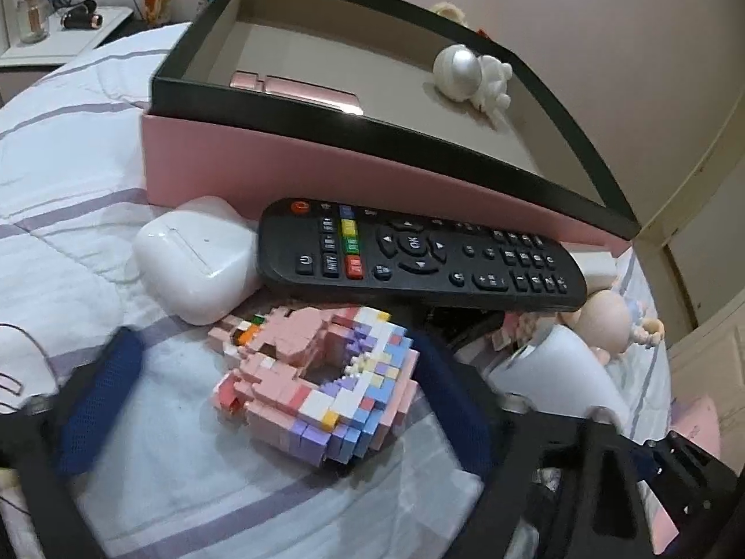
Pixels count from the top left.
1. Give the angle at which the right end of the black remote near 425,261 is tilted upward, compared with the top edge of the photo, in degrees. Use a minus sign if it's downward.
-8
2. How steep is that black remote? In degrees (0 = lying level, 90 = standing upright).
6 degrees
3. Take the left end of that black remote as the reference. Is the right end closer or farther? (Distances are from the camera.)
farther
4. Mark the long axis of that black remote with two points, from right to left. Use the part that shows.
588,283 and 257,237
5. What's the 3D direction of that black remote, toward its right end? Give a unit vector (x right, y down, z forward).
[0.95, 0.12, 0.29]
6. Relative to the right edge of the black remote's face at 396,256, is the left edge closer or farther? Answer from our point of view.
closer
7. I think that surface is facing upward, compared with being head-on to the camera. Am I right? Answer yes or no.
yes
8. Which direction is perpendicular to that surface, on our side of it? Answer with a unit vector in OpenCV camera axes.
[0.30, -0.61, -0.73]
